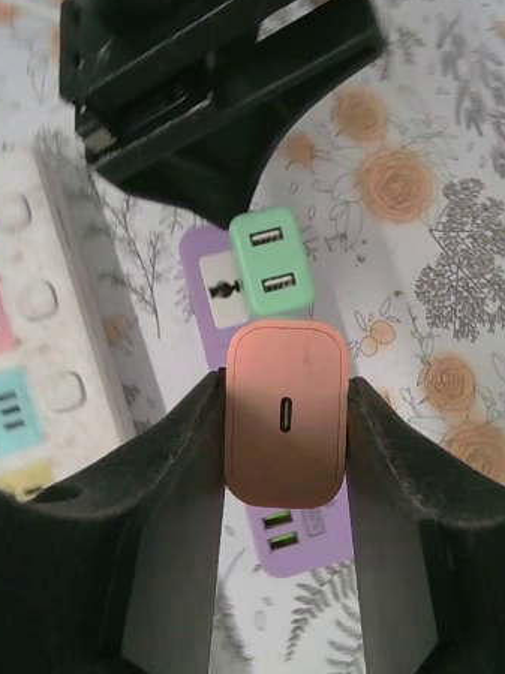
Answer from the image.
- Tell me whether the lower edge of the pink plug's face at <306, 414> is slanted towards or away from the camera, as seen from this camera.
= Away from the camera.
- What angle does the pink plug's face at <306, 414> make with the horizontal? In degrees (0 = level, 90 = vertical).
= 14°.
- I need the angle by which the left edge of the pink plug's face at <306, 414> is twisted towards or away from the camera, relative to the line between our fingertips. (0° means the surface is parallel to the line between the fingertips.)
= Towards the camera by 2°.
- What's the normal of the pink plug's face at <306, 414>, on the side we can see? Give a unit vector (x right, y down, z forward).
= x=-0.04, y=0.15, z=-0.99
